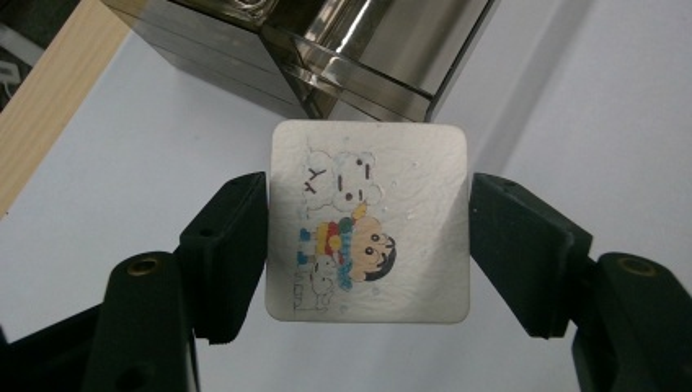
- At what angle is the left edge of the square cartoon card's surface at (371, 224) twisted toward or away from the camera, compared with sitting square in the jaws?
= 0°
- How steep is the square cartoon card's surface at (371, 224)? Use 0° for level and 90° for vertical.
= 11°
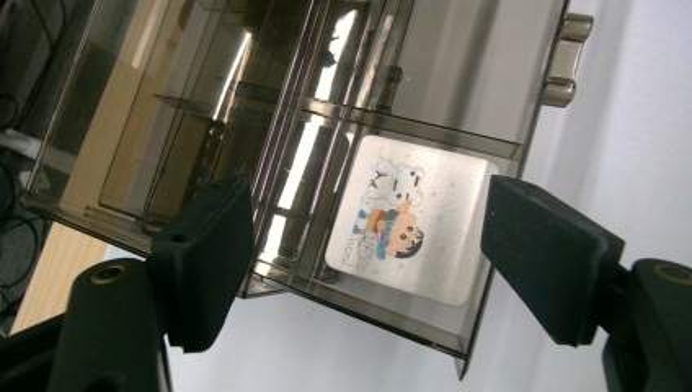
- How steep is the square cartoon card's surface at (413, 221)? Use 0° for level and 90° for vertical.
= 3°
